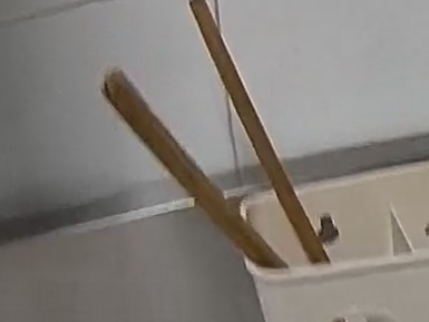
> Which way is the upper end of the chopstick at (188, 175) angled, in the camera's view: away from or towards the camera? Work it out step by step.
Ends: upper (105, 74); lower (277, 272)
Axis, lower to upper (right, down, forward): [-0.54, -0.63, -0.57]
Result: Towards the camera.
